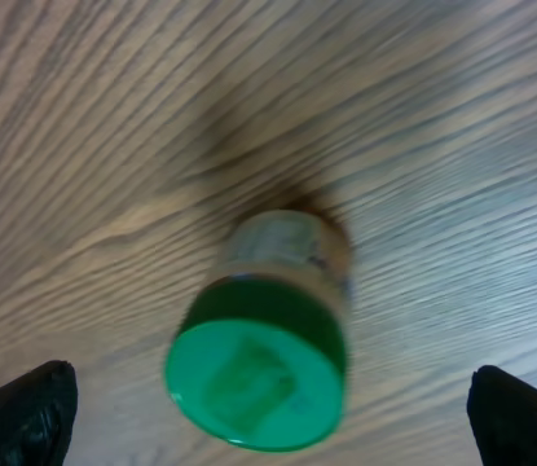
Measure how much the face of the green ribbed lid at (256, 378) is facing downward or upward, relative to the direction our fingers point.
0°.

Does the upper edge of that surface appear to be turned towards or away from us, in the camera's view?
Towards.

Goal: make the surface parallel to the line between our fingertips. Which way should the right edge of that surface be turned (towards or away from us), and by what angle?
Turn it 9° away from us.

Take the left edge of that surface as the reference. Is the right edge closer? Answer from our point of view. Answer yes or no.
Yes.

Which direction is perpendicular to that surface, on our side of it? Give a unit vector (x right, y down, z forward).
x=-0.19, y=0.42, z=-0.89

